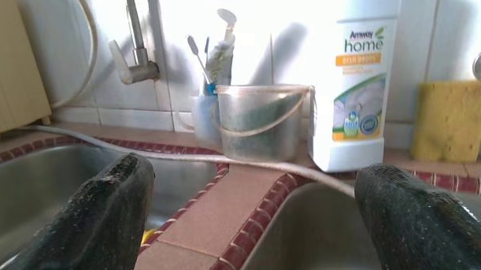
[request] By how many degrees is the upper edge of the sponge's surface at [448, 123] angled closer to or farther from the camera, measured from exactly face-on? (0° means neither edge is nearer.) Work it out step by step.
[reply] Normal (right, down, forward): (-0.37, 0.26, -0.89)
Result: closer to the camera by 14°
